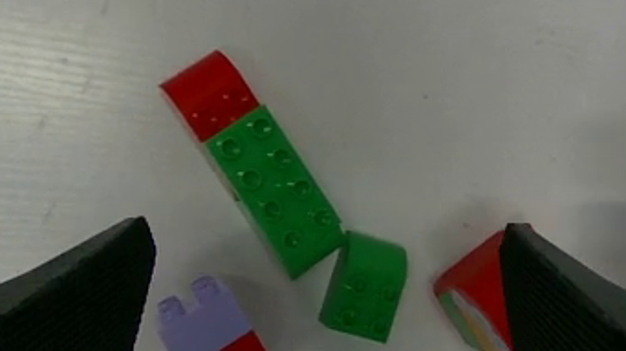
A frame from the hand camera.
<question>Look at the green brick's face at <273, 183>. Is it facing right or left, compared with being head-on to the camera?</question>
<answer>Right.</answer>
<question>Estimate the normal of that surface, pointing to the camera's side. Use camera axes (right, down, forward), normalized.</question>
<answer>x=0.25, y=0.03, z=-0.97</answer>
